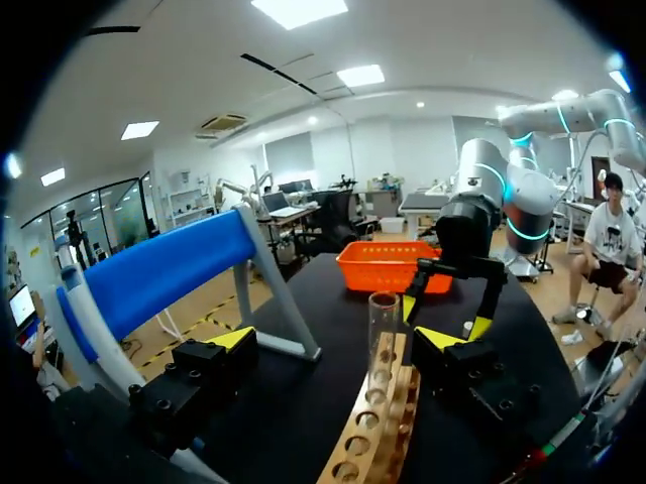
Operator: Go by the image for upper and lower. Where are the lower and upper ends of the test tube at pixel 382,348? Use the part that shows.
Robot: 377,404 and 384,291
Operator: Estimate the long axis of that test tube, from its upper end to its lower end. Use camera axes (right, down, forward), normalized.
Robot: (0.12, 0.94, 0.32)
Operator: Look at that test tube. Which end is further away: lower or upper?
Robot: lower
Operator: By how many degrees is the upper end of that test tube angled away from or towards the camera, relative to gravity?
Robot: 2° towards
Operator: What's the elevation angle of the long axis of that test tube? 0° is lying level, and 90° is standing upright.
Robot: 87°
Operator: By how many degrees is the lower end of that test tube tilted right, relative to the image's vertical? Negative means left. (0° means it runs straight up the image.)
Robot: -4
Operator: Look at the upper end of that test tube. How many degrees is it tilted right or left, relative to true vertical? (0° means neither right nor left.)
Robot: 1° right
